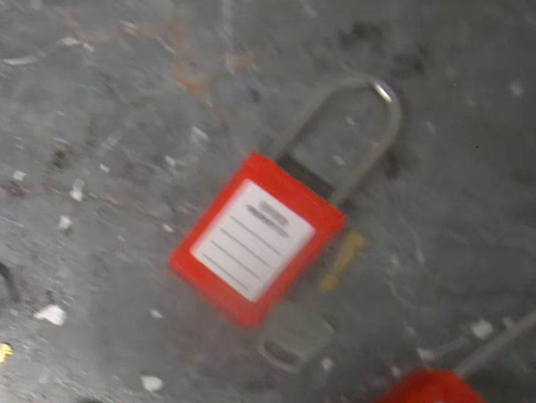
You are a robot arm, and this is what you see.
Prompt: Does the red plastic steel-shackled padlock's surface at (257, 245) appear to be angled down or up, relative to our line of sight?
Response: Up

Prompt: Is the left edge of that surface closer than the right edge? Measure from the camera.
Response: Yes

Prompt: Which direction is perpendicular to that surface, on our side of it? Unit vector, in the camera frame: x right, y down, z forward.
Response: (0.19, -0.26, -0.95)

